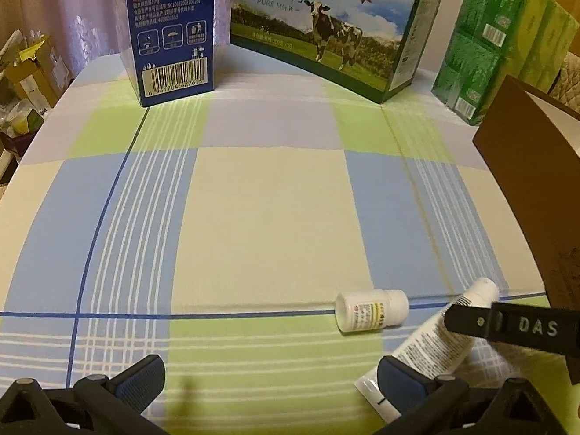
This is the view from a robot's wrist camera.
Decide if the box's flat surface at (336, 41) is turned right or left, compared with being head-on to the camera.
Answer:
Left.
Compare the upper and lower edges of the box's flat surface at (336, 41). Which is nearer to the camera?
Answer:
Upper.
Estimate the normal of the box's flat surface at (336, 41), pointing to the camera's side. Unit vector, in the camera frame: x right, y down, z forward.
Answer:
[-0.59, 0.57, -0.57]
